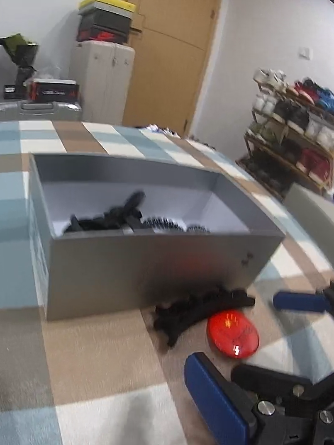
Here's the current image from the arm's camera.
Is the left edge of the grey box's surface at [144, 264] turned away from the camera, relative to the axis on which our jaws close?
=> no
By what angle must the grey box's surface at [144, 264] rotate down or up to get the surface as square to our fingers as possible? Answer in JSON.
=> {"turn": "up", "degrees": 35}
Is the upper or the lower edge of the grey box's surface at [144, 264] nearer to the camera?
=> the upper edge
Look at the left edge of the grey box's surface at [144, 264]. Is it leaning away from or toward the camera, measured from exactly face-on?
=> toward
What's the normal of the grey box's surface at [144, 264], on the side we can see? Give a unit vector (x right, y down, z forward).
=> (0.47, 0.59, -0.66)
